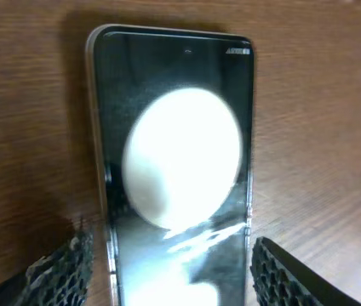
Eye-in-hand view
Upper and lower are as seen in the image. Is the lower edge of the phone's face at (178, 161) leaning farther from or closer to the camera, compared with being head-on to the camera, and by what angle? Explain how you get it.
Normal (right, down, forward): (0.56, 0.19, -0.81)
Result: 15 degrees farther

